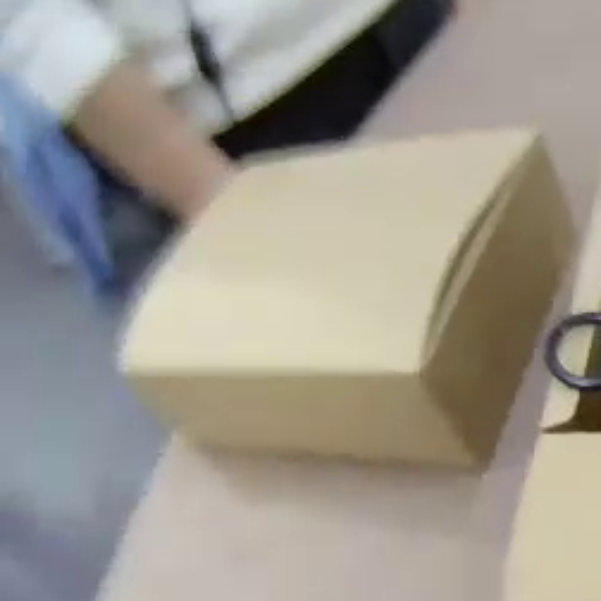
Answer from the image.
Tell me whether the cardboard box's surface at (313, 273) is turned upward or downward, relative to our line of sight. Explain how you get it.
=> Normal (right, down, forward): x=-0.50, y=-0.64, z=-0.58
Result: Upward
